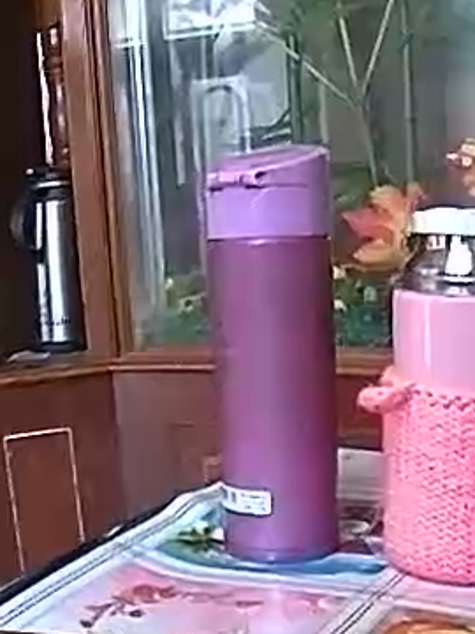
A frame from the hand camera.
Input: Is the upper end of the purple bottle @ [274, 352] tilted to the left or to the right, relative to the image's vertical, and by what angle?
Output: left by 3°
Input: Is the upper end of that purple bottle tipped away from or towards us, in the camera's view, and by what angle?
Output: towards by 7°
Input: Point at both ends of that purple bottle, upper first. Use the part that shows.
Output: [263, 146] and [283, 561]
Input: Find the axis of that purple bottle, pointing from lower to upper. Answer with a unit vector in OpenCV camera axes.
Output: [-0.05, -0.99, -0.08]
